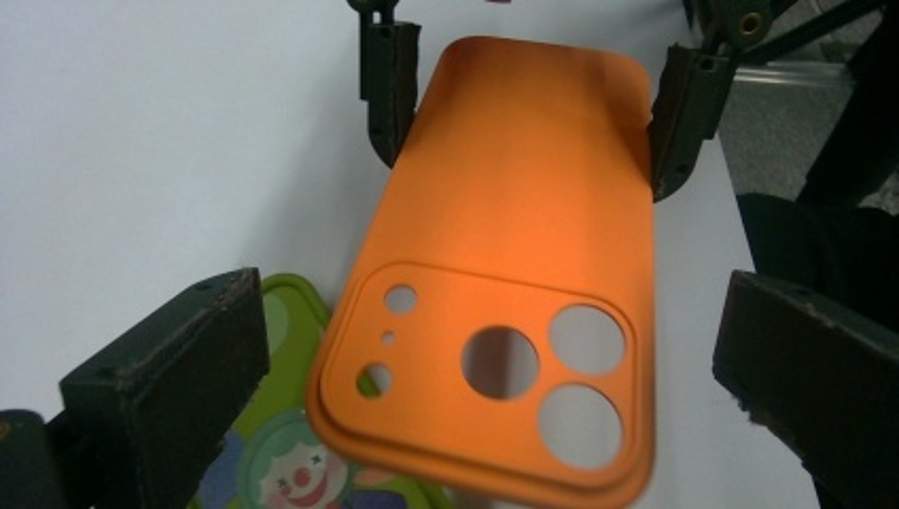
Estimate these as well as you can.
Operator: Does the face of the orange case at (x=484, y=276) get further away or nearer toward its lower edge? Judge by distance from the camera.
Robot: Nearer
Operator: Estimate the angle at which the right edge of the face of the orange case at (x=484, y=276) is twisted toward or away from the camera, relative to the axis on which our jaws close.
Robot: 0 deg
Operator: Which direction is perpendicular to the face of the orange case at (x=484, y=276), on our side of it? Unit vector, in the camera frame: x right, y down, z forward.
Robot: [0.00, -0.56, -0.83]
